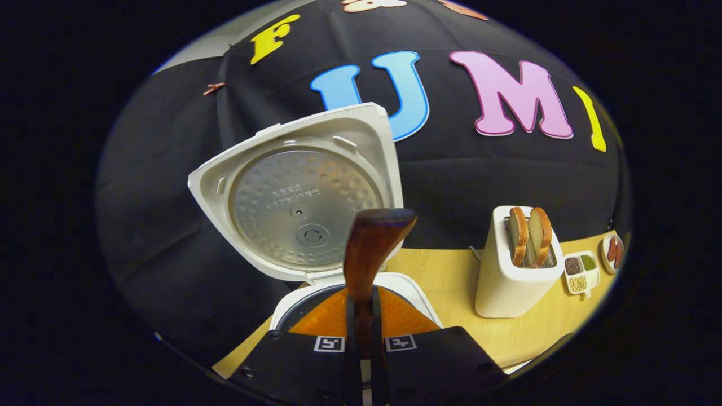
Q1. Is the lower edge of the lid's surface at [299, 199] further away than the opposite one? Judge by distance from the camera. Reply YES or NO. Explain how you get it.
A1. Normal (right, down, forward): [0.13, 0.48, -0.87]
Result: YES

